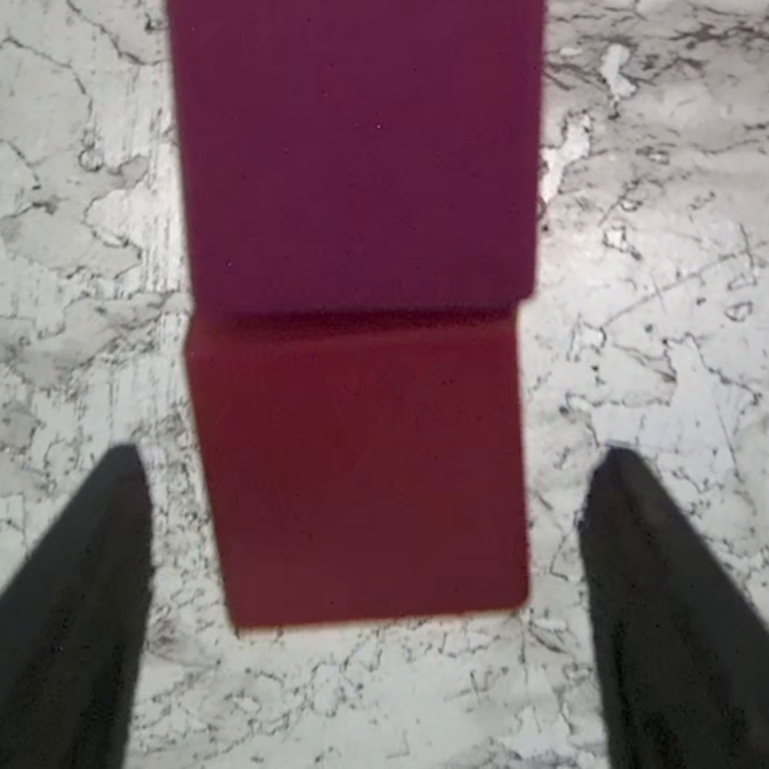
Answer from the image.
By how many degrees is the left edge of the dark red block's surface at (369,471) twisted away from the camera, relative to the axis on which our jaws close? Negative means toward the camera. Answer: 1
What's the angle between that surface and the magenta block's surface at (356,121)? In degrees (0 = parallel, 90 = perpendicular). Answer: 0°
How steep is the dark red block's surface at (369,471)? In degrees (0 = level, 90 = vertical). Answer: 2°
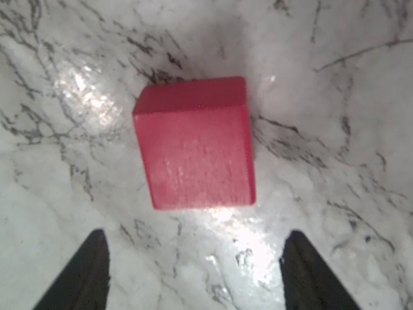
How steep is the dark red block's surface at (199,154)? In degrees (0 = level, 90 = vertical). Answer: 2°
